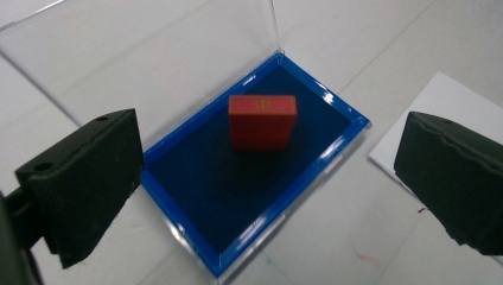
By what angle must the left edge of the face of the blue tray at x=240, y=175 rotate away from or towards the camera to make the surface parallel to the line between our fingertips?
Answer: Turn it 1° away from the camera
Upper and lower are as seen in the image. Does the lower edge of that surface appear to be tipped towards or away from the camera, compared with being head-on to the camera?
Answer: Towards
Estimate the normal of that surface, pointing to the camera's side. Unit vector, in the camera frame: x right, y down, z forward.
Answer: [0.01, -0.43, -0.90]
